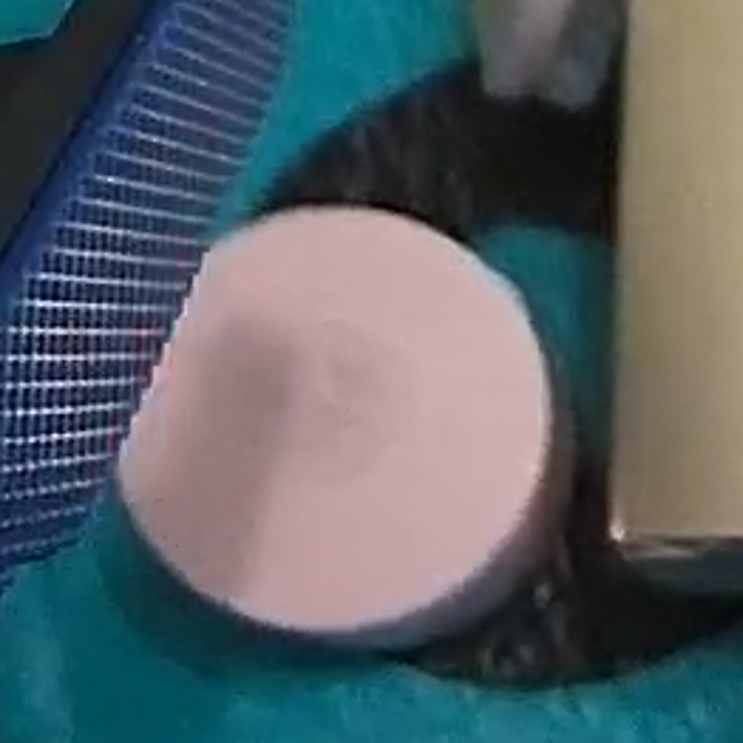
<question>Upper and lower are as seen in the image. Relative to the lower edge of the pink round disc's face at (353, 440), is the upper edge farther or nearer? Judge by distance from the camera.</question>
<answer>farther</answer>
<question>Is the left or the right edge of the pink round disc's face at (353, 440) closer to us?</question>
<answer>right</answer>
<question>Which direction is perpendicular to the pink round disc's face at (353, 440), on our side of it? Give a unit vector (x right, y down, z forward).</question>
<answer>x=-0.34, y=-0.25, z=-0.91</answer>
